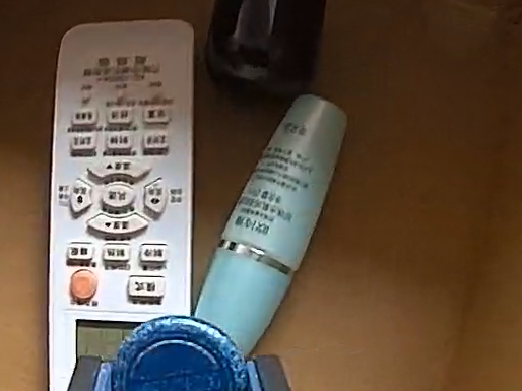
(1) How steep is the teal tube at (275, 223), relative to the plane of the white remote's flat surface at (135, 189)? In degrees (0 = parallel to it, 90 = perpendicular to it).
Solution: 5 deg
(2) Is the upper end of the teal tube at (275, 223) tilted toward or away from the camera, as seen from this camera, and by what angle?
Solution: 8 deg away
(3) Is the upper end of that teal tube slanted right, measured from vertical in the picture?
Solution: yes
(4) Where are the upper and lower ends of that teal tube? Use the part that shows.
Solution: (325, 100) and (222, 345)
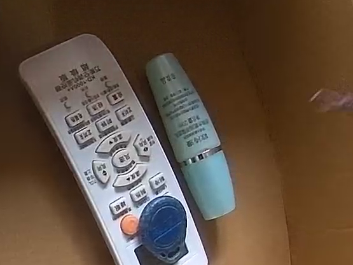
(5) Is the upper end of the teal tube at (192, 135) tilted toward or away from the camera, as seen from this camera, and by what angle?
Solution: 3 deg away
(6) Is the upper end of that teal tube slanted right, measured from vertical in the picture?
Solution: no
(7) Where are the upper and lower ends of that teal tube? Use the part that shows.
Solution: (157, 56) and (220, 217)
